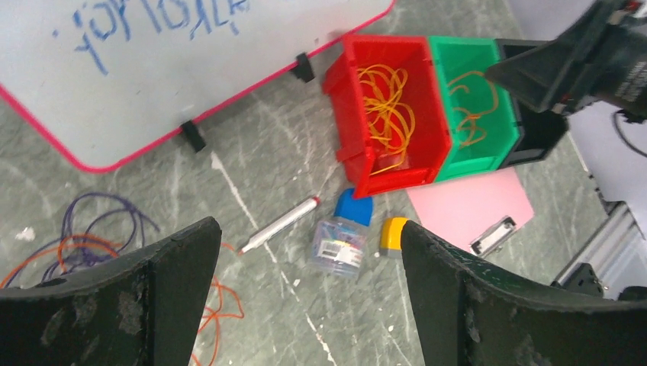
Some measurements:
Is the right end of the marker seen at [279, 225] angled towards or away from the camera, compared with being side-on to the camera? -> Away.
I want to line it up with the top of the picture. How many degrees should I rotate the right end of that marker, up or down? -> Turn it down by 34°.
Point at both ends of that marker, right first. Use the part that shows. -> [318, 198] and [238, 252]
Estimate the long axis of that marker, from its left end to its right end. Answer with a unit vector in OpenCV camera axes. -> [0.77, -0.51, 0.39]
